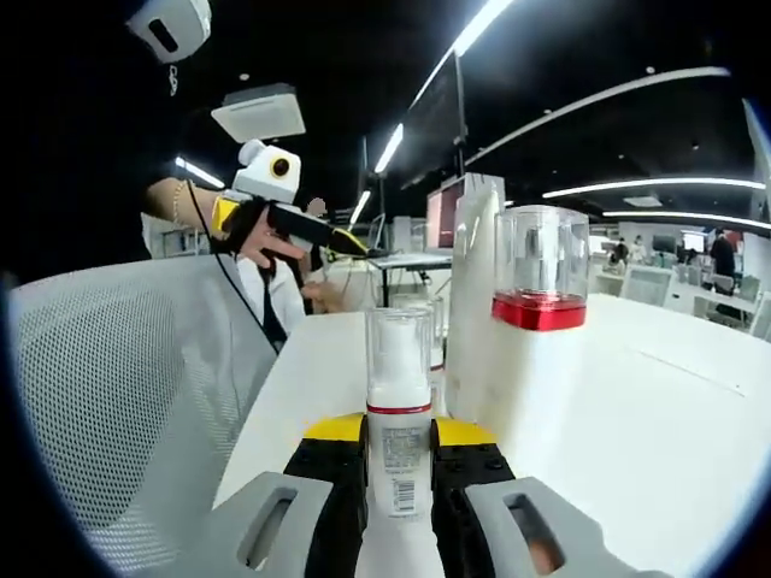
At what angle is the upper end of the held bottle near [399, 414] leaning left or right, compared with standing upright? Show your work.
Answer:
Ends: upper [397, 307]; lower [402, 519]
Axis, lower to upper (right, down, forward): (-0.02, -1.00, 0.00)
Up: (-0.02, -0.99, -0.13)
Result: 0 degrees
